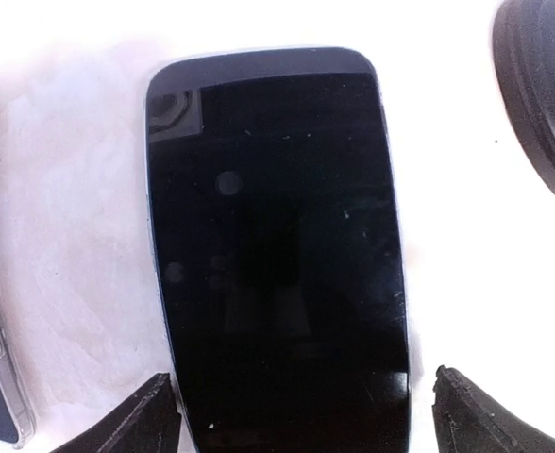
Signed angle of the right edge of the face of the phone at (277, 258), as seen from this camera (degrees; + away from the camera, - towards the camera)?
0
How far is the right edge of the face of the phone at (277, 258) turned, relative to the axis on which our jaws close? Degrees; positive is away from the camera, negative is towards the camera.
5
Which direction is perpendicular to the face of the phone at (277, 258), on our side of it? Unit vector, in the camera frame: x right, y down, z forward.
[0.00, -0.01, -1.00]
